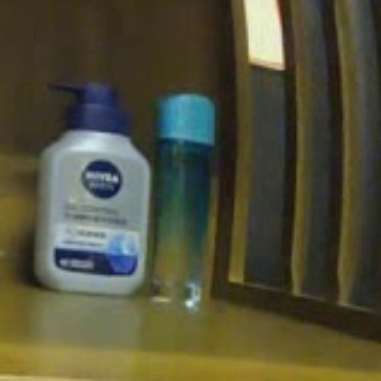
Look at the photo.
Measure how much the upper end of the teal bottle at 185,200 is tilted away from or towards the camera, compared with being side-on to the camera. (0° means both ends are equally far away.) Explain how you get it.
Ends: upper 186,93; lower 178,307
Axis, lower to upper (right, down, forward): (0.07, -1.00, 0.04)
Result: 2° away
